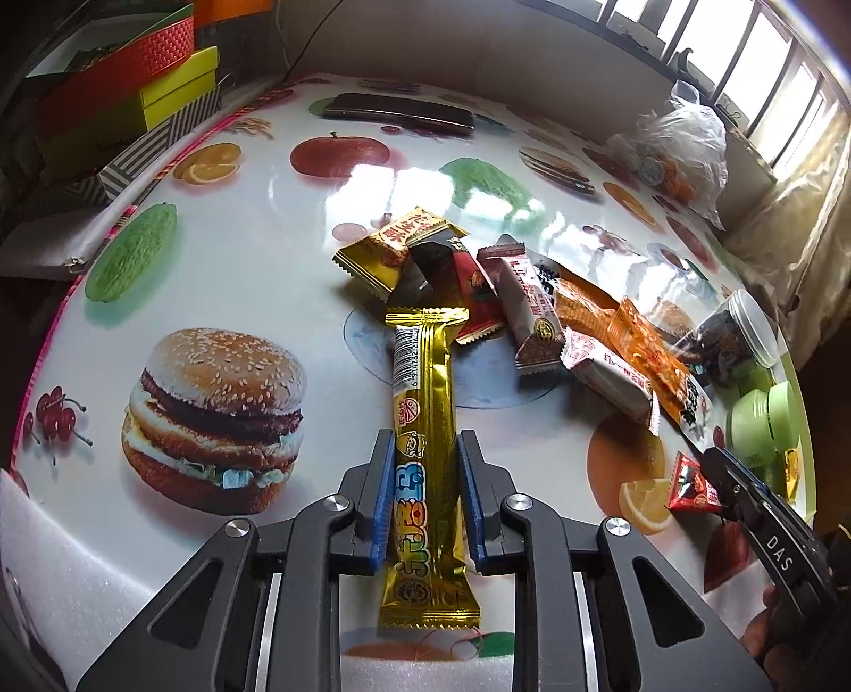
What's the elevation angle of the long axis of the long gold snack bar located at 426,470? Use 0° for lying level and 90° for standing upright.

4 degrees

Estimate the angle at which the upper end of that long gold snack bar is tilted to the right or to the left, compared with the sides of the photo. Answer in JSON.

{"direction": "left", "degrees": 2}

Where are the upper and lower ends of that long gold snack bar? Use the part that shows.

421,306 and 430,631

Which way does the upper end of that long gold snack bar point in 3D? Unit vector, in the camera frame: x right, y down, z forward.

(-0.03, -0.90, 0.44)

